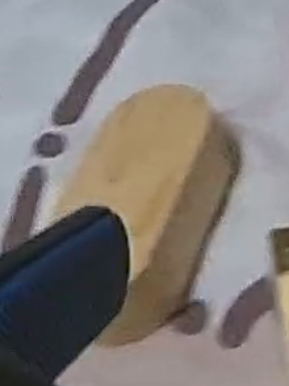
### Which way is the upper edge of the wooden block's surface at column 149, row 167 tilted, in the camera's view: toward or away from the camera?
Away from the camera.

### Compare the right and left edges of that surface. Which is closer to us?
The right edge.

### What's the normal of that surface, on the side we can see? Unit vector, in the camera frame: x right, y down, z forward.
x=-0.40, y=-0.62, z=-0.68

